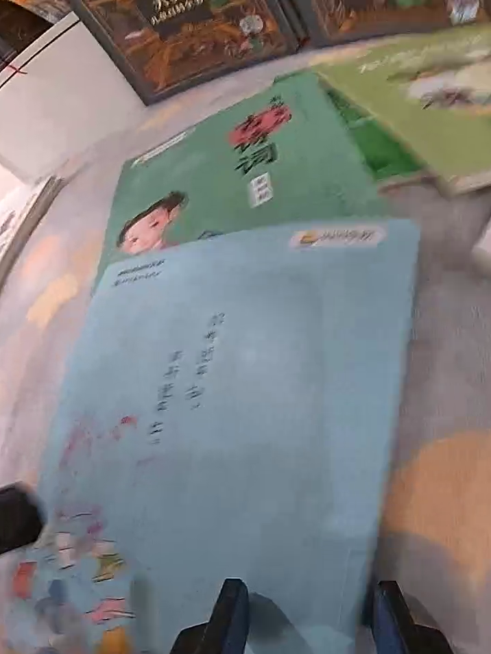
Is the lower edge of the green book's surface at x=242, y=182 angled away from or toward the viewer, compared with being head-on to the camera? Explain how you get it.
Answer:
Normal (right, down, forward): [-0.51, -0.50, -0.70]
Result: toward the viewer
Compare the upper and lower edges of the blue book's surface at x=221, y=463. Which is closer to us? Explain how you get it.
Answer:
Normal (right, down, forward): [-0.48, -0.49, -0.73]
Result: the lower edge
